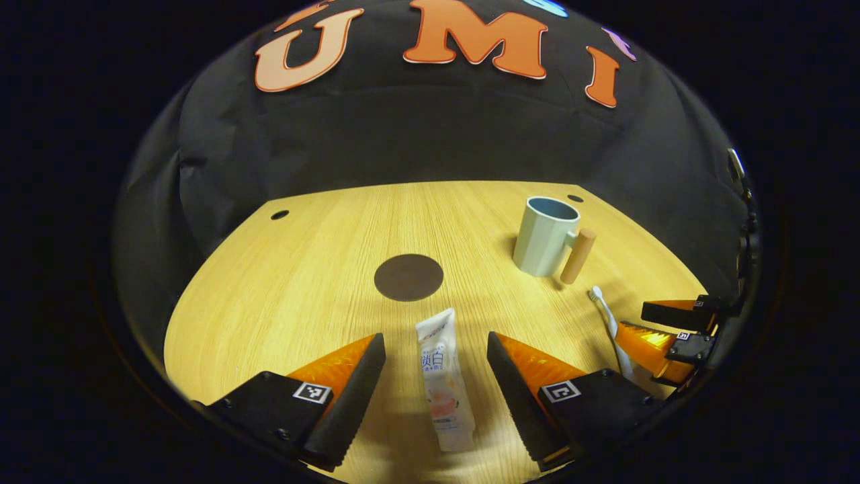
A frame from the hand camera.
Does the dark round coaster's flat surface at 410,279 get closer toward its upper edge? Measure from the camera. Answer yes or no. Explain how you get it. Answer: Normal (right, down, forward): x=0.00, y=-0.80, z=-0.60
Result: no
